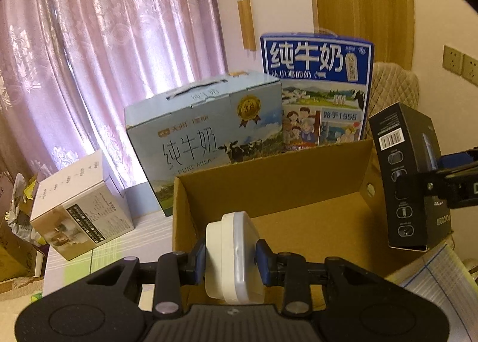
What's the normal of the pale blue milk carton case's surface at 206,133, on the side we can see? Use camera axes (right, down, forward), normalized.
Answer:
x=0.46, y=0.52, z=-0.72
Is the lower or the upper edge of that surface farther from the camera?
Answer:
lower
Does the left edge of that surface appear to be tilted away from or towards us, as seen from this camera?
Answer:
towards
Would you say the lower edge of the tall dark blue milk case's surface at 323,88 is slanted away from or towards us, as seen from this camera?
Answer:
away
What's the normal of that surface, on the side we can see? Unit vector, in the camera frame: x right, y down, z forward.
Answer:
x=-0.21, y=0.63, z=-0.75
